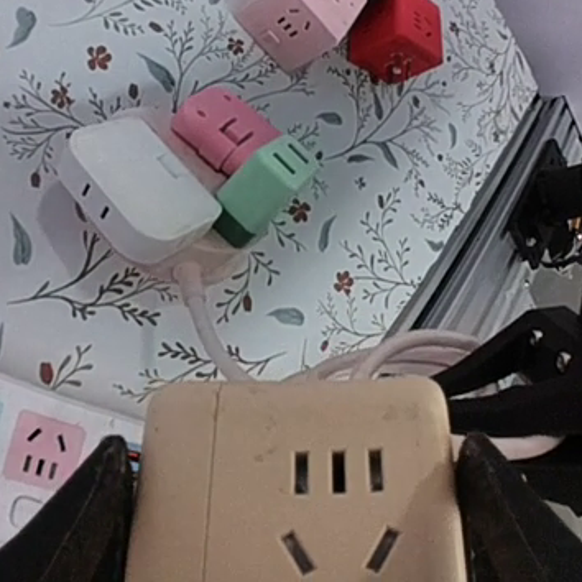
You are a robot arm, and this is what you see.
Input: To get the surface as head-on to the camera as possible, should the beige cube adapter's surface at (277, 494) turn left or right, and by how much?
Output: Turn it 1 degree right.
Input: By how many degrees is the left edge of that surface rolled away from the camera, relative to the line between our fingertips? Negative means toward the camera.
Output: 0
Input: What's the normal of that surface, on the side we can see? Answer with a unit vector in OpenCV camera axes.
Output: (0.00, -0.43, -0.91)
